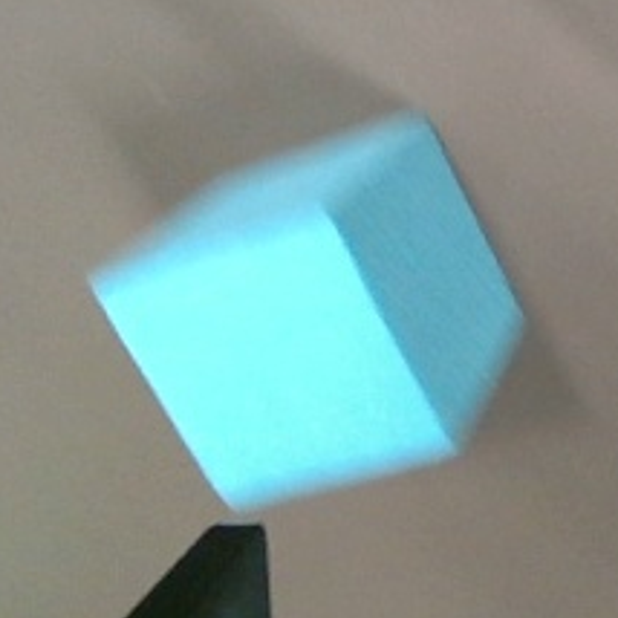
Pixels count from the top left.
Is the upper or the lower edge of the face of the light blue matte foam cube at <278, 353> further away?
lower
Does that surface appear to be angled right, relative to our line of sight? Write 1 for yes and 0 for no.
0
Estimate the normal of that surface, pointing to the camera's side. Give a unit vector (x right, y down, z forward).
(-0.39, 0.45, -0.80)
